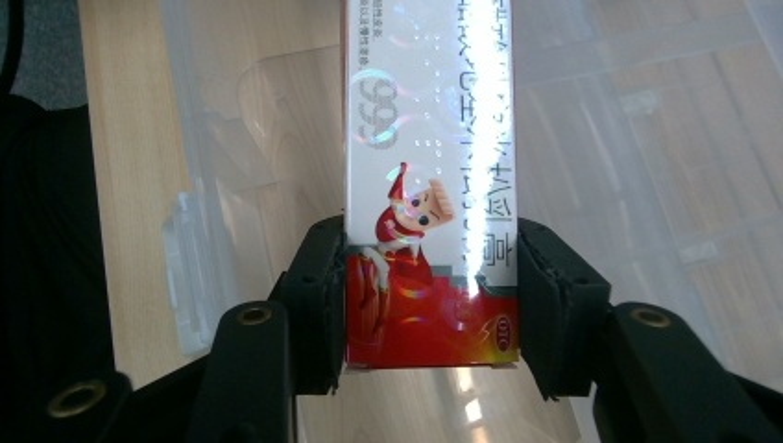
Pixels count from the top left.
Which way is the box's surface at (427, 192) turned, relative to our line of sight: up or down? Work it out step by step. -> Normal (right, down, forward): (0.00, -0.07, -1.00)
Result: up
